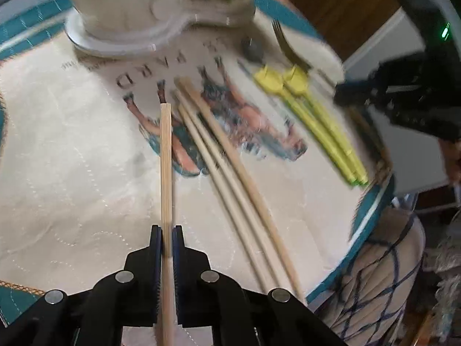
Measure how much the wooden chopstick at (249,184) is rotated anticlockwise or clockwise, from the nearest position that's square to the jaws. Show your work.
Ends: upper (180,75); lower (302,301)
Axis, lower to upper (right, down, forward): [-0.50, -0.87, 0.02]
Fingers: [-0.29, -0.24, 0.93]
Result: 31° anticlockwise

